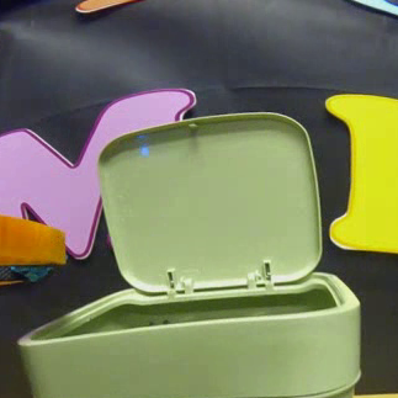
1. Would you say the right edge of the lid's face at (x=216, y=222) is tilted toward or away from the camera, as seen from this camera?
Toward the camera
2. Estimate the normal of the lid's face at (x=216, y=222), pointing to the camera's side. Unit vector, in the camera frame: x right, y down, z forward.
x=-0.18, y=-0.09, z=-0.98
